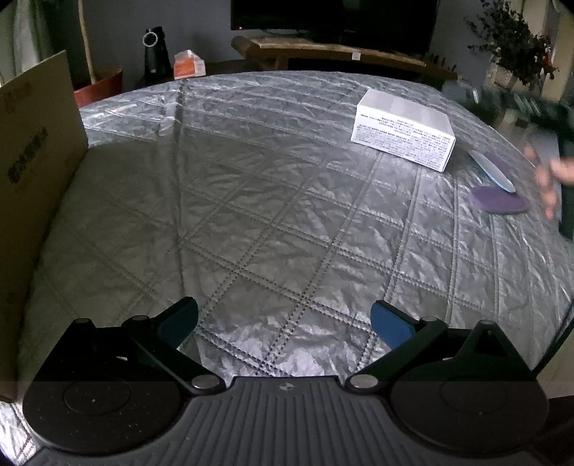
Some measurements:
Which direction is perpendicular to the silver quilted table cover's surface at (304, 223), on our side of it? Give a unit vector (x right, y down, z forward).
[0.06, -0.66, -0.75]

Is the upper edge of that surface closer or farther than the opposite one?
farther

